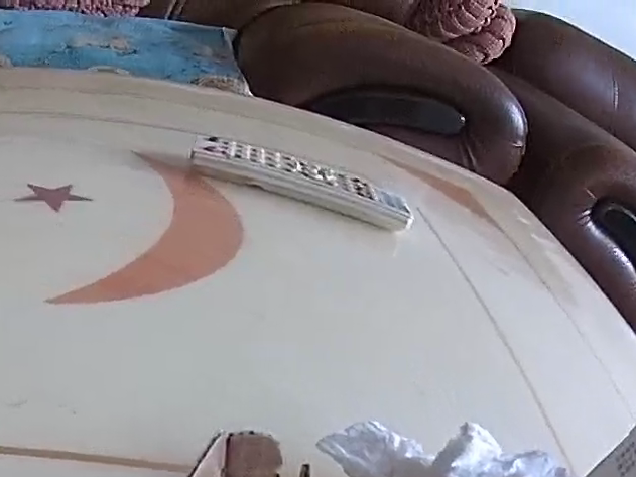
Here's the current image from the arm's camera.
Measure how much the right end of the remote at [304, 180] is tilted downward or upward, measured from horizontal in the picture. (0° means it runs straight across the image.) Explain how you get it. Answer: Ends: right [412, 219]; left [192, 150]
Result: Down by 17°.
